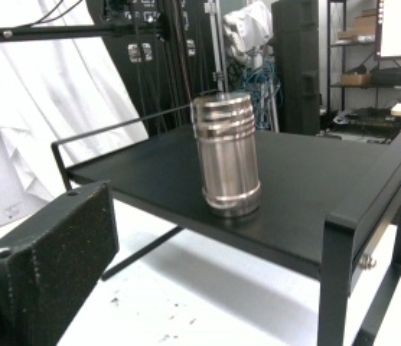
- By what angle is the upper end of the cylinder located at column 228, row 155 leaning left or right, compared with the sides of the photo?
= left by 8 degrees
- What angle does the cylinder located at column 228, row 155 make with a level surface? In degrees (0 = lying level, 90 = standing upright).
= 88 degrees
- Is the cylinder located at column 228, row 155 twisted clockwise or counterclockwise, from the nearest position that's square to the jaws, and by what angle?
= counterclockwise by 8 degrees
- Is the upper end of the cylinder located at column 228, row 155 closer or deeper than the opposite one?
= closer
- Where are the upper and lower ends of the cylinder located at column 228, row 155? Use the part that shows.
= column 219, row 92 and column 237, row 216
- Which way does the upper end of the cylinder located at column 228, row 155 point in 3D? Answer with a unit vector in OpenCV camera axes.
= x=-0.17, y=-0.92, z=-0.34
